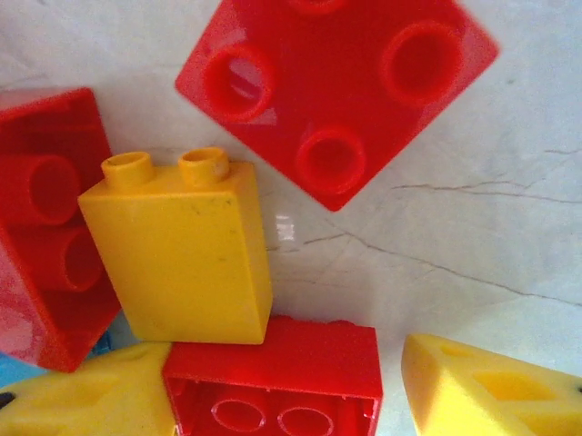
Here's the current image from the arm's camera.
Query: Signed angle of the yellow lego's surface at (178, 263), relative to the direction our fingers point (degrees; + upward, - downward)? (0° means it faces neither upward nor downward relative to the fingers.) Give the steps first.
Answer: Normal (right, down, forward): (-0.08, 0.48, -0.88)
Fingers: (-0.01, -0.44, 0.90)
Result: -2
